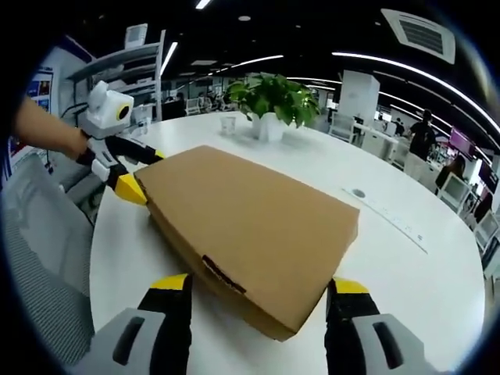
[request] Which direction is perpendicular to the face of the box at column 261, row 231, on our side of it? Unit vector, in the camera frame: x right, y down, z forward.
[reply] x=0.00, y=-0.84, z=-0.54
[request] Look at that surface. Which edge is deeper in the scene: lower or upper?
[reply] The upper edge.
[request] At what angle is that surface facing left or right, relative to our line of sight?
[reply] Right by 3 deg.
